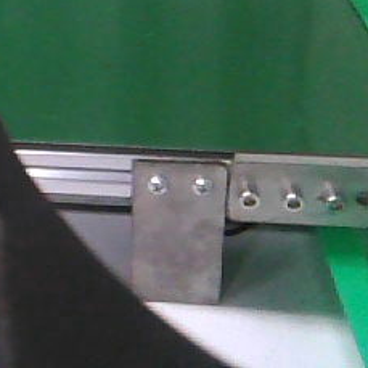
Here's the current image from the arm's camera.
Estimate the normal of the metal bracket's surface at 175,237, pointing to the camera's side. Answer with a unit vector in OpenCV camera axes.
[0.09, 0.67, -0.74]

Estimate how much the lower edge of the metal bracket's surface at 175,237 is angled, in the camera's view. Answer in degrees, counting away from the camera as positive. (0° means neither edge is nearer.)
46

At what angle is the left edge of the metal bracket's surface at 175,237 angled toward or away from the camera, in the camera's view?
toward by 6 degrees

